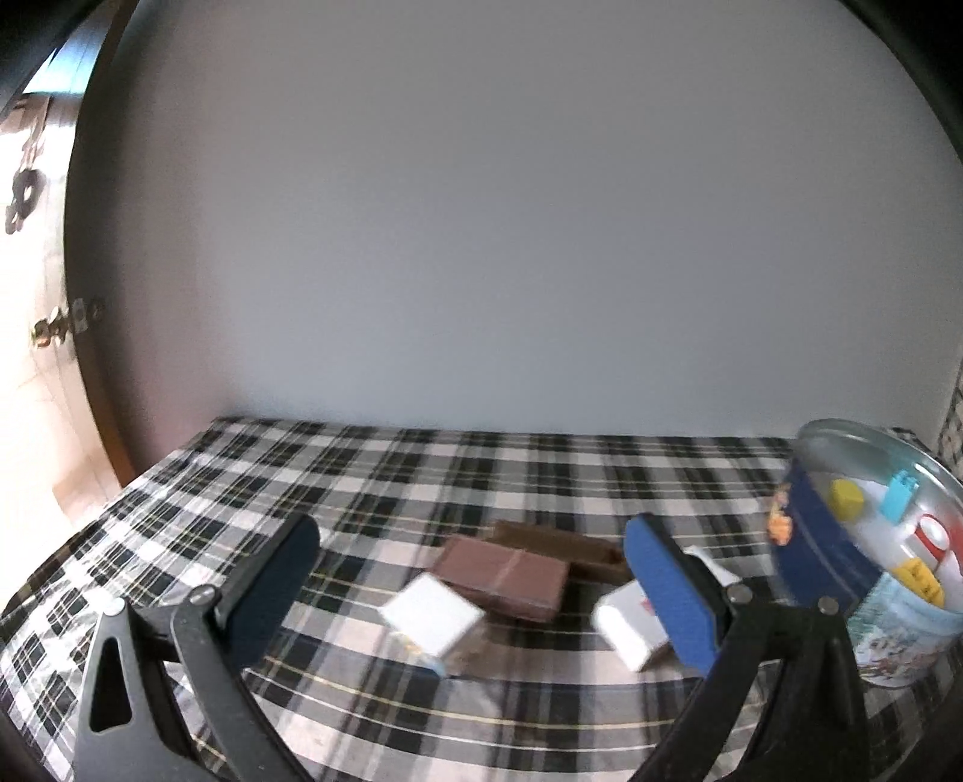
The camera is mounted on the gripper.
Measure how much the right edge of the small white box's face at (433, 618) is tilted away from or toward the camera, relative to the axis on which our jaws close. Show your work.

Normal (right, down, forward): (-0.05, -0.88, -0.47)
Line between the fingertips: (1.00, 0.01, 0.04)
Result: Toward by 4 deg.

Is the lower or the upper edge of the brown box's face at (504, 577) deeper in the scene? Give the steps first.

Normal (right, down, forward): (0.04, -0.95, -0.30)
Result: Upper.

